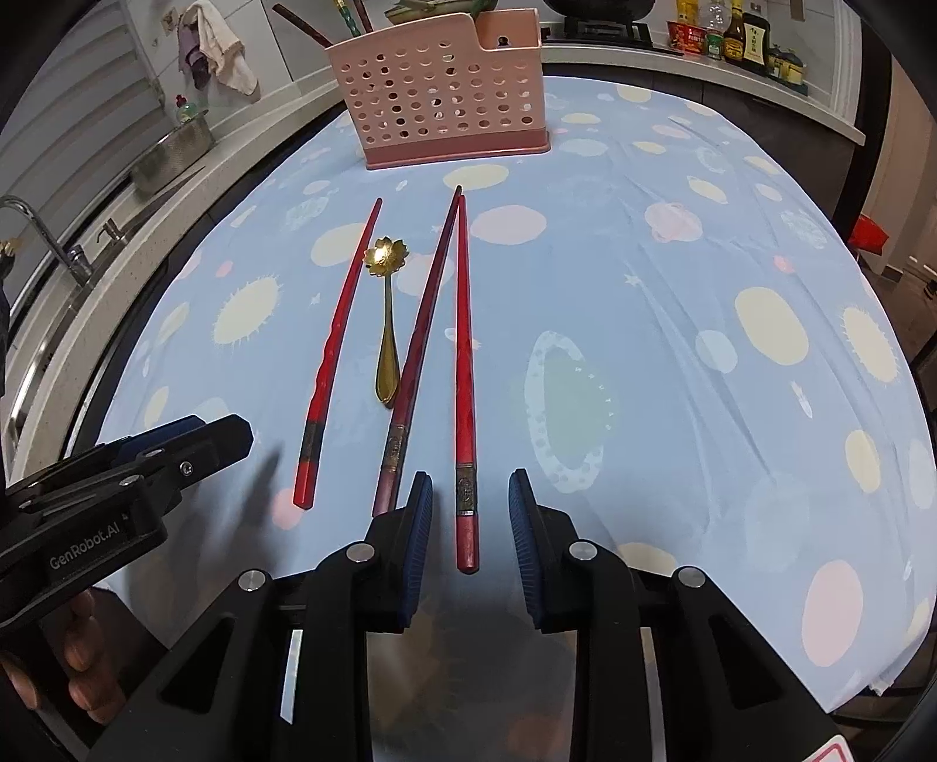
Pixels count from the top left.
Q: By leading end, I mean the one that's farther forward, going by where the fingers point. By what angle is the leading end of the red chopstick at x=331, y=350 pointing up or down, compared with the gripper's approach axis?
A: up by 44 deg
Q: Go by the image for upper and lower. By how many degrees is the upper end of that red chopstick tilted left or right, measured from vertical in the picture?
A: right by 14 deg
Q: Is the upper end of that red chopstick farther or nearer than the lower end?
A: farther
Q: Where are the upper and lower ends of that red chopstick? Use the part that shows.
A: x=380, y=198 and x=301, y=508
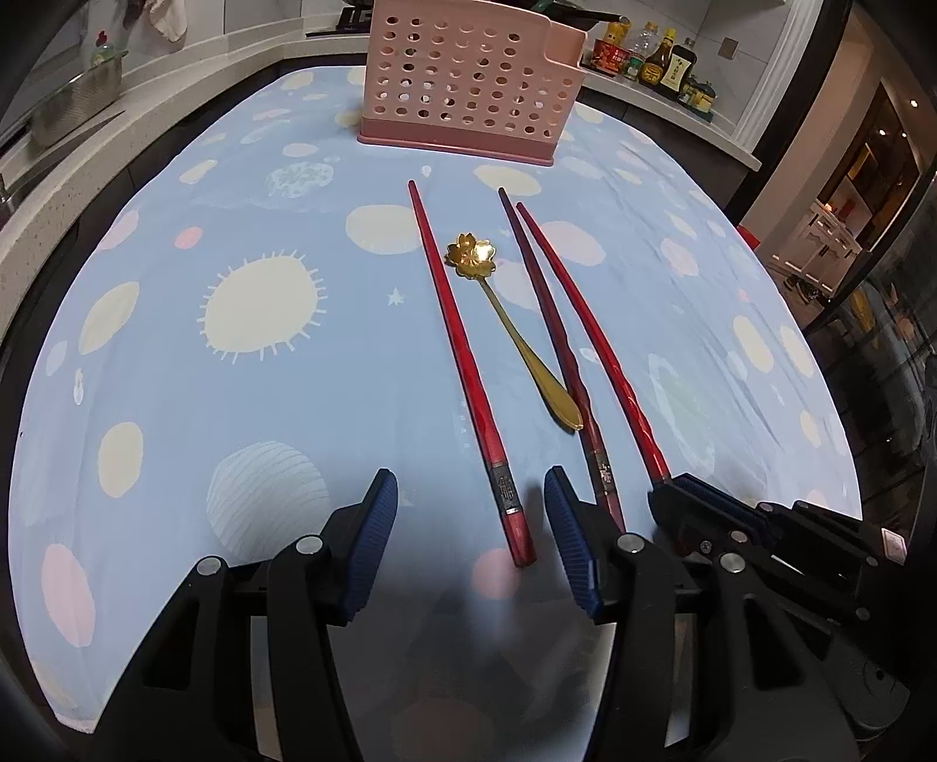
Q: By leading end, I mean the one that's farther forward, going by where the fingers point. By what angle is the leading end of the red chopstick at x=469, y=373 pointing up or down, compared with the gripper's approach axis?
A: up by 46 deg
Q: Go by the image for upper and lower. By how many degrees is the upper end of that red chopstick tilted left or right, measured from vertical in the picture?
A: left by 17 deg
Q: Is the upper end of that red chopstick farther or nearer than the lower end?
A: farther
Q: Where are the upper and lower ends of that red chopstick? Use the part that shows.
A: x=409, y=181 and x=528, y=565
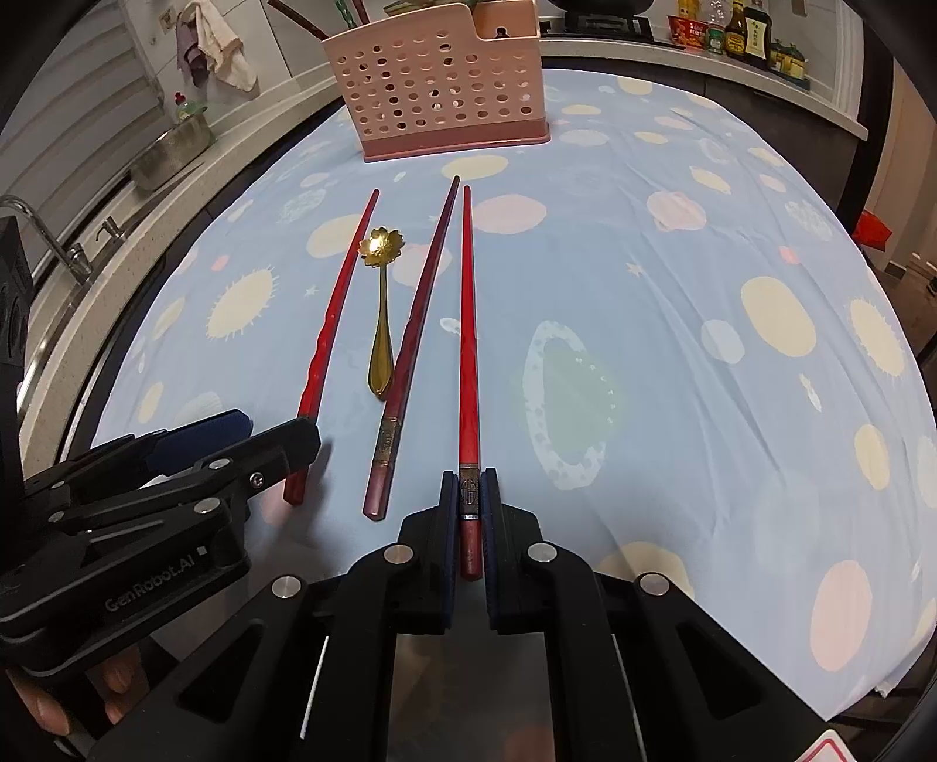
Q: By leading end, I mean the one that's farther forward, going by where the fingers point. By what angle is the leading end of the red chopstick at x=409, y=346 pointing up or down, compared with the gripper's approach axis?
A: up by 46 deg
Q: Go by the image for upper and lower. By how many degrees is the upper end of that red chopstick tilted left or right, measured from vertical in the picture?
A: right by 14 deg
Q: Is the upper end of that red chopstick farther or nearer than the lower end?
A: farther
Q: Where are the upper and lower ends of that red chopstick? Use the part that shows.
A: x=457, y=175 and x=372, y=520
